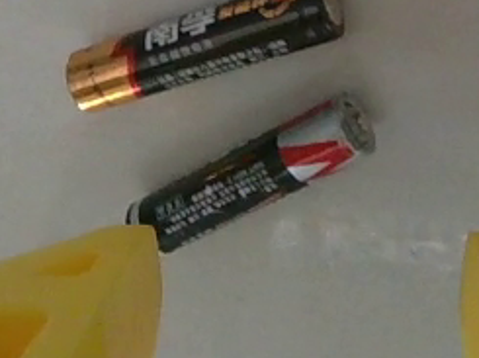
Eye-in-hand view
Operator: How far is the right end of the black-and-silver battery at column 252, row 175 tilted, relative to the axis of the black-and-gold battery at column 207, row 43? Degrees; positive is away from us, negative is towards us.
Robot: -4
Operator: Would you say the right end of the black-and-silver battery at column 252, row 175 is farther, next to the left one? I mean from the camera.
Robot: No.
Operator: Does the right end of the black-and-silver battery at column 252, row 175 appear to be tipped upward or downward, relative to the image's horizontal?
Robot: Upward.
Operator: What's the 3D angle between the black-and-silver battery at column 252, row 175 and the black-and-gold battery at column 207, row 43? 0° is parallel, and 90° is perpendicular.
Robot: 13 deg.
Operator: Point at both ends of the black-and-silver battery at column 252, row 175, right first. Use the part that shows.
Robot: column 366, row 115 and column 132, row 237
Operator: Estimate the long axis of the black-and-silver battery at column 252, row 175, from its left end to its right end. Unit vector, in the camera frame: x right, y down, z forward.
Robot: (0.78, -0.39, -0.49)
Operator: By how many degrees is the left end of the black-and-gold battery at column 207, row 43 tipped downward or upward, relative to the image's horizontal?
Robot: 17 deg downward.
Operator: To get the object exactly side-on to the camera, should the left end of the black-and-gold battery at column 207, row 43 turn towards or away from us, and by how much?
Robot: Turn it 26 deg towards us.
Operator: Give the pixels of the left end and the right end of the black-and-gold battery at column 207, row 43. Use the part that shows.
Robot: column 67, row 87 and column 340, row 2
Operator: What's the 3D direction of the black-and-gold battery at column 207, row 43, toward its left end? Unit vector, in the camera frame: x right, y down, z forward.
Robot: (-0.88, 0.20, 0.43)
